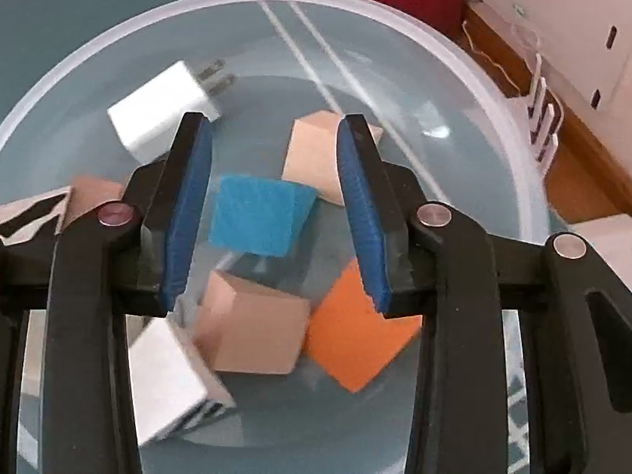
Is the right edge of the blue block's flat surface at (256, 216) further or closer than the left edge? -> Closer
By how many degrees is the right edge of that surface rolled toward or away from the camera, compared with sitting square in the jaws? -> 18 degrees toward the camera
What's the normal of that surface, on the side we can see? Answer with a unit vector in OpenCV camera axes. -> (-0.21, 0.01, -0.98)
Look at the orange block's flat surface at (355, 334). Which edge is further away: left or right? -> The left edge
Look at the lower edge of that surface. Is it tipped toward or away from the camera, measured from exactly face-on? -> Away from the camera
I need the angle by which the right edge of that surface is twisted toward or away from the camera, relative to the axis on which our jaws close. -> 41 degrees toward the camera
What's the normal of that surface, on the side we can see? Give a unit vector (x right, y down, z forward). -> (-0.57, 0.26, -0.78)
